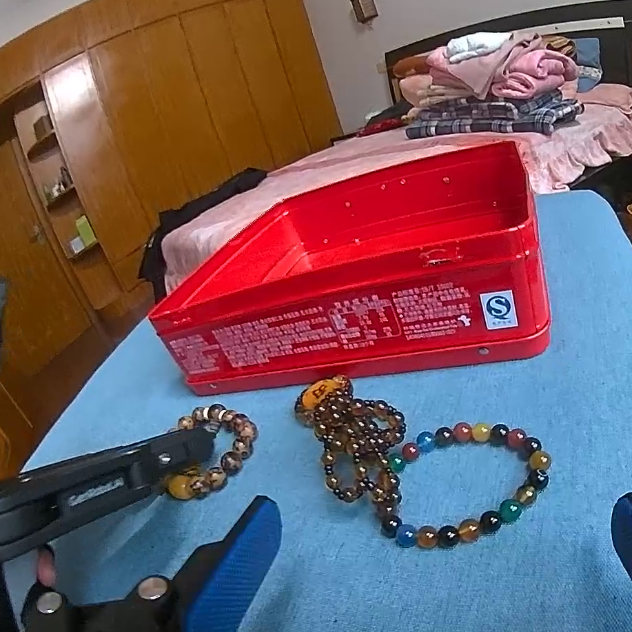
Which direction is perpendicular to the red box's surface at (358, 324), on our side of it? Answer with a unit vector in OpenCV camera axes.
[-0.35, 0.54, -0.77]
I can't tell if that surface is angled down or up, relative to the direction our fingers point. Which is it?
down
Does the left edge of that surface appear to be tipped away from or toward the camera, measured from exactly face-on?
away from the camera
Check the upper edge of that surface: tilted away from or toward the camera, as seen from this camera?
toward the camera
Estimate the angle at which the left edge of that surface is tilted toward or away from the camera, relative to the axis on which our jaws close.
away from the camera by 7°
